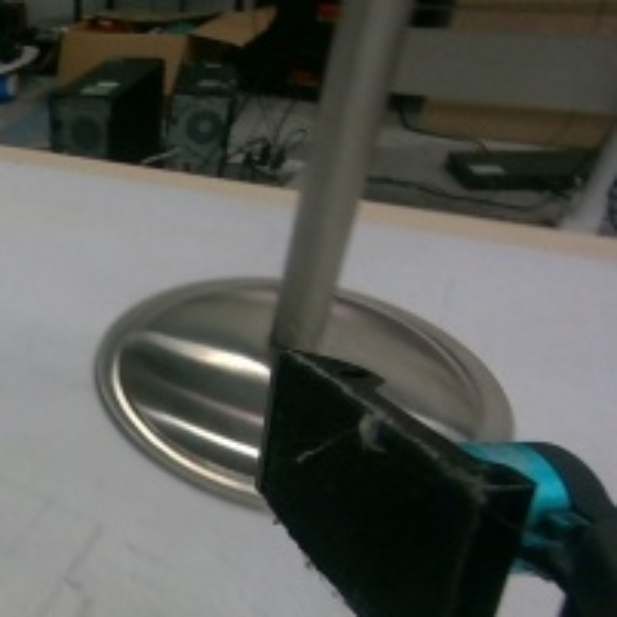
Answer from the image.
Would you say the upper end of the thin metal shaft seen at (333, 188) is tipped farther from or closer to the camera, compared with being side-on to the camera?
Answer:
closer to the camera
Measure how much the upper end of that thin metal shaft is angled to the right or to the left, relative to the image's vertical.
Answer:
14 deg to the right
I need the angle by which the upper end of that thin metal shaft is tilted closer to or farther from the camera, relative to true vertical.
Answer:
2 deg farther from the camera
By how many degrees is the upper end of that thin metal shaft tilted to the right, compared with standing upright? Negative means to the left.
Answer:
0
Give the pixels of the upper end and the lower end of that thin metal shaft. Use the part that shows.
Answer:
(378, 2) and (294, 348)
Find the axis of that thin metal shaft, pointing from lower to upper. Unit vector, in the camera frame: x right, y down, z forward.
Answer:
(0.18, -0.87, -0.47)
